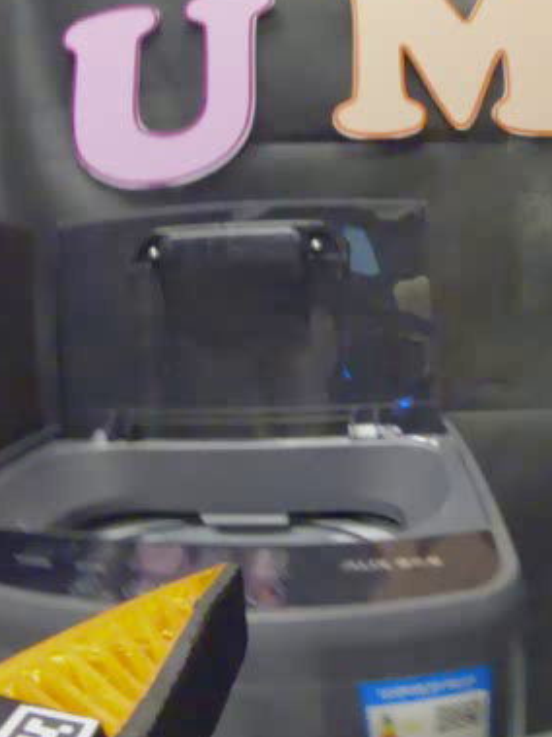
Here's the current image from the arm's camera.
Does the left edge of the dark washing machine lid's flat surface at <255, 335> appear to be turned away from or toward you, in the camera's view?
Away.

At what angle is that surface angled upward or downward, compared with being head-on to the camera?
4° down.

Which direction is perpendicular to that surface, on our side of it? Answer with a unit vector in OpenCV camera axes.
[-0.13, 0.12, -0.98]

